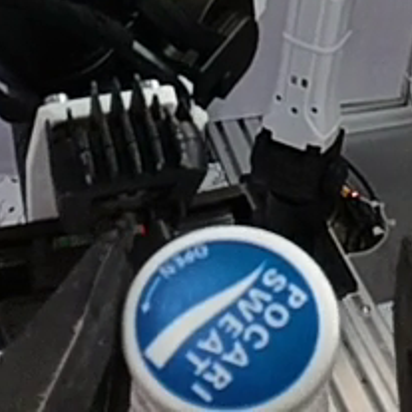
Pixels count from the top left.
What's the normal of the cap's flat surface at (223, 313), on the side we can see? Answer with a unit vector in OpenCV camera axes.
(-0.08, -0.21, -0.97)
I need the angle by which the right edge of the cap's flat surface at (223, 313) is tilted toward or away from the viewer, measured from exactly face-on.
Toward by 4°.
